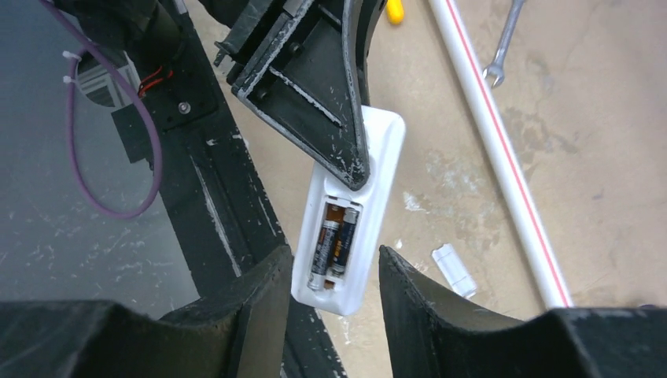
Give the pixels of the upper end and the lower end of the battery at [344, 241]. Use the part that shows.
[353, 208] and [336, 276]
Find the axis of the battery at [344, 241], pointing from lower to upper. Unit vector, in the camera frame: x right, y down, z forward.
(0.22, -0.96, -0.19)
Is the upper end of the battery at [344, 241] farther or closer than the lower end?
Closer.
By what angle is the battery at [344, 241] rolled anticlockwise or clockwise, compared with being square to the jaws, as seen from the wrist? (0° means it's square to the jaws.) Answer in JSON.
{"direction": "clockwise", "degrees": 16}
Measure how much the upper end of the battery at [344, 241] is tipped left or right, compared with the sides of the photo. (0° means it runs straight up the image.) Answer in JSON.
{"direction": "right", "degrees": 14}
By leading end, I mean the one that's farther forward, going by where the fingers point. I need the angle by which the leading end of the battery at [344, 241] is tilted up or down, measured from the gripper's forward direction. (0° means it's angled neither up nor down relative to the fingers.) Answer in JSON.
{"direction": "up", "degrees": 55}
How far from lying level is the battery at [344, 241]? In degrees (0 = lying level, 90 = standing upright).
18 degrees.
